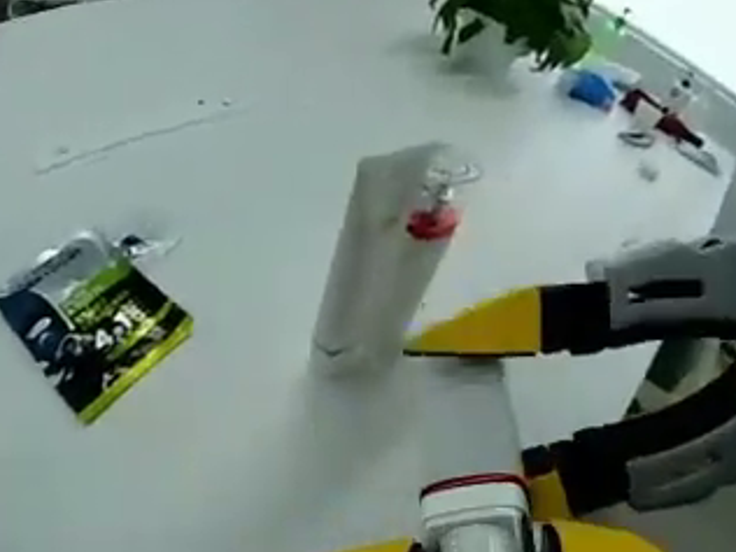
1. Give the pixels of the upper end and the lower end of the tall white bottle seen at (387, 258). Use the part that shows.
(430, 138) and (348, 381)
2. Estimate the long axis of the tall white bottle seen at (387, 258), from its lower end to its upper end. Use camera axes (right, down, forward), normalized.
x=0.23, y=-0.73, z=-0.64
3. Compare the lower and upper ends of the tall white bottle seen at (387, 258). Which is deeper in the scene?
the lower end
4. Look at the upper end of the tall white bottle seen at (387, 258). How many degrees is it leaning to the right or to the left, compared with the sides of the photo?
19° to the right
